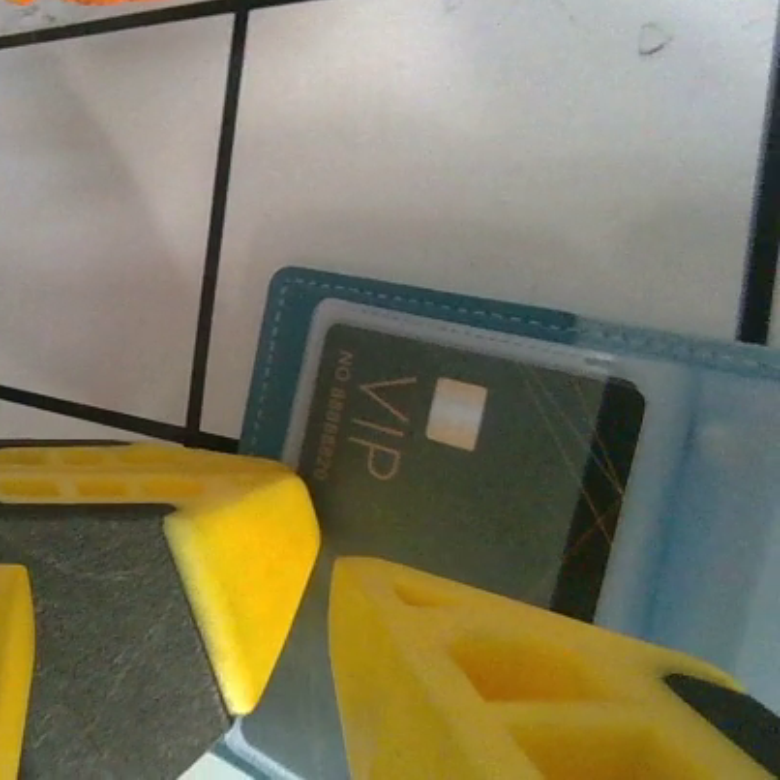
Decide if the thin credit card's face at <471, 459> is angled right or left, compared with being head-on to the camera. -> Left
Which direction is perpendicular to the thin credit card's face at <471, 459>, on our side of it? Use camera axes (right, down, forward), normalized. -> x=-0.34, y=-0.05, z=-0.94
